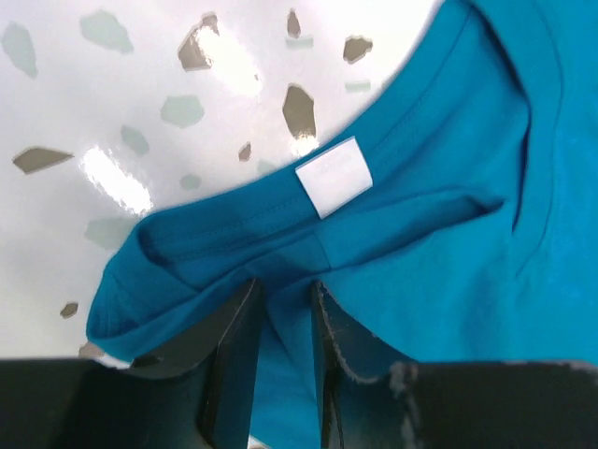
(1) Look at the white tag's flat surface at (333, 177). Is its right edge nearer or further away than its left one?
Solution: further away
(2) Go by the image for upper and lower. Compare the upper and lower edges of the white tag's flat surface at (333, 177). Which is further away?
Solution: lower
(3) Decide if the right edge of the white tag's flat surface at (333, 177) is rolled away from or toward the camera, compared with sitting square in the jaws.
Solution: away
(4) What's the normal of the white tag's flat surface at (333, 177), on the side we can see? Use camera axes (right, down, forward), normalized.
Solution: (0.17, 0.36, -0.92)
